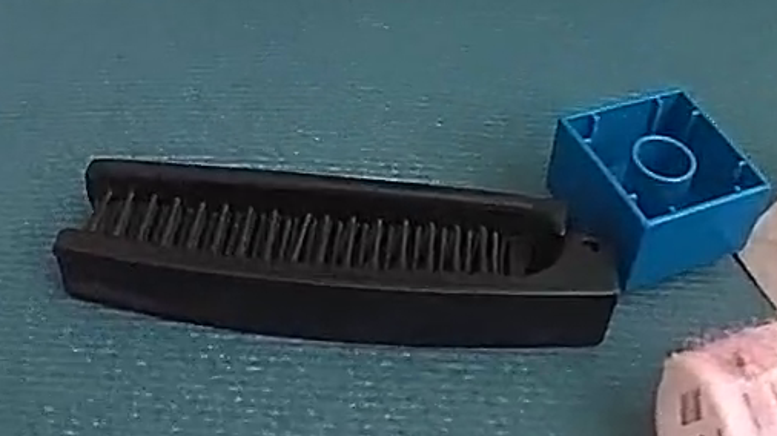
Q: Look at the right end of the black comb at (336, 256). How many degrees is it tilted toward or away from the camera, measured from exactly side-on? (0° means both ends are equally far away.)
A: toward by 7°
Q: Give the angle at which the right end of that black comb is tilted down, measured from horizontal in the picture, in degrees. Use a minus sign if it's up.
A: 6
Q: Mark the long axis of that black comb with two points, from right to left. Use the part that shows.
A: (617, 287) and (55, 230)
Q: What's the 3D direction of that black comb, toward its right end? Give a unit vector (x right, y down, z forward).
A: x=0.99, y=0.10, z=-0.06
